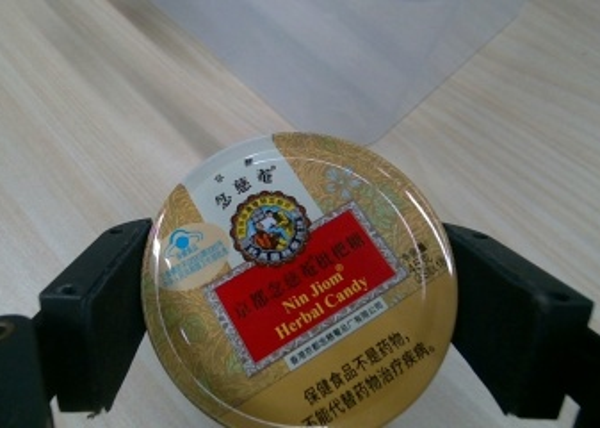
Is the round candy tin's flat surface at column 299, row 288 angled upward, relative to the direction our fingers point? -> yes
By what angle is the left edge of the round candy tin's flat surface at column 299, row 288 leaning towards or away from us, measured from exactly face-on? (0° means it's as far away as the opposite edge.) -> 4 deg towards us
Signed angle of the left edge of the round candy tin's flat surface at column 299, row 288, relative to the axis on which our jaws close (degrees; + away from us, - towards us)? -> 3
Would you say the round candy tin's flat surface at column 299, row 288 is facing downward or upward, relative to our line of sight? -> upward
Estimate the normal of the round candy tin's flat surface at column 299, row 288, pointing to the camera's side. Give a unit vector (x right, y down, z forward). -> x=0.08, y=-0.33, z=-0.94
